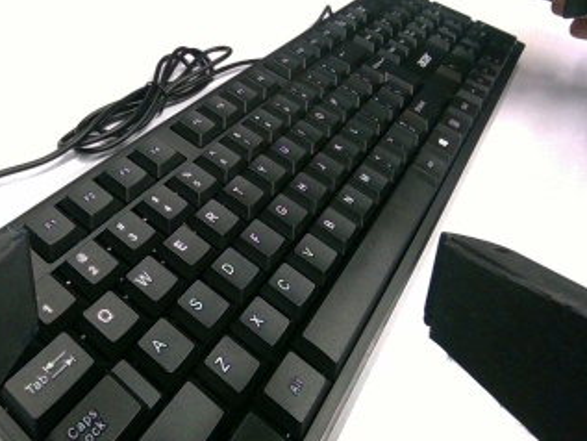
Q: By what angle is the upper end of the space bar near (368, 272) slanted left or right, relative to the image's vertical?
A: right by 31 degrees
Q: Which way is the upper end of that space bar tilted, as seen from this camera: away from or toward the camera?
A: away
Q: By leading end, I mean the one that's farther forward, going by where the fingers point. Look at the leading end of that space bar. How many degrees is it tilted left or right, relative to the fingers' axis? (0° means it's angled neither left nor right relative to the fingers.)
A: right by 41 degrees
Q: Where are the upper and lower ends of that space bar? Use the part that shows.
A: (427, 173) and (311, 366)
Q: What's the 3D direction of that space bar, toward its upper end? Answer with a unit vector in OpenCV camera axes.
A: [0.47, -0.56, 0.69]
